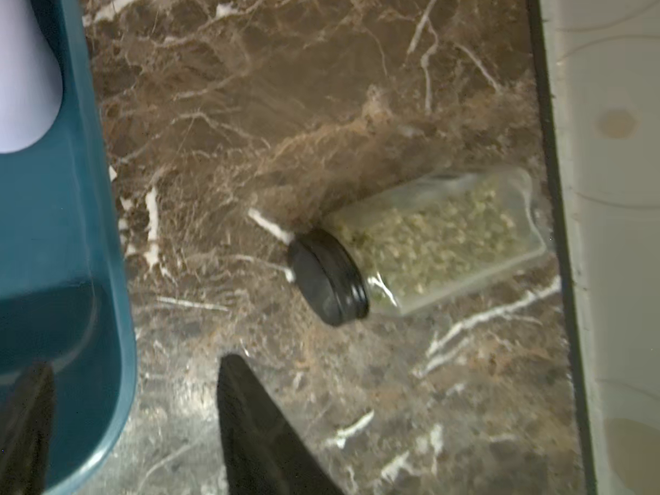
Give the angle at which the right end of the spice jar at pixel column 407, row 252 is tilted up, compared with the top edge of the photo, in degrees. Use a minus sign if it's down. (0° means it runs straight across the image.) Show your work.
Ends: right column 551, row 203; left column 298, row 288
Result: 19
